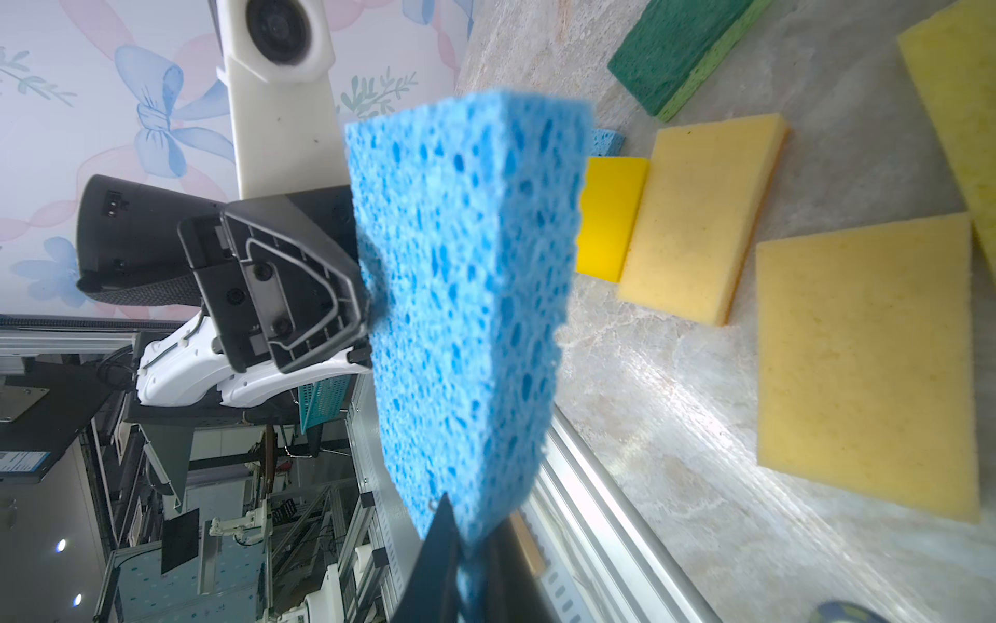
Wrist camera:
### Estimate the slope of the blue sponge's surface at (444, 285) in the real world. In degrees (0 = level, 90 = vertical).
14 degrees

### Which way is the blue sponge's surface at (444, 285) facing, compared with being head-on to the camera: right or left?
Left

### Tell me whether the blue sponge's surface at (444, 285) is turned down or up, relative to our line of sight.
Down

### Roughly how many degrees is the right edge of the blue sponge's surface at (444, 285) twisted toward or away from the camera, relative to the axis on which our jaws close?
55 degrees toward

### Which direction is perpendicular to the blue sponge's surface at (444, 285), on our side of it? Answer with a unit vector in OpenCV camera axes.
[-0.77, 0.19, -0.60]

